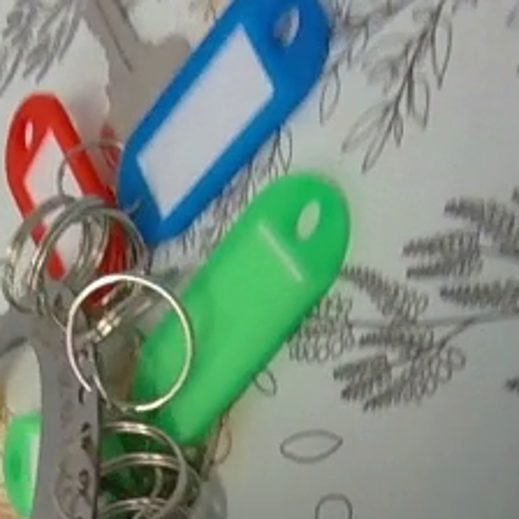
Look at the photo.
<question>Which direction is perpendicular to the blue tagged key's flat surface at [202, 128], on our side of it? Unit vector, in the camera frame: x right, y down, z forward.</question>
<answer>[-0.65, -0.18, -0.74]</answer>
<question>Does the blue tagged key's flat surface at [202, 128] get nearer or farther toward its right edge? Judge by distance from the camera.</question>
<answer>Nearer</answer>
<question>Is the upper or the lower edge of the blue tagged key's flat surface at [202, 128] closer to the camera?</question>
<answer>Lower</answer>
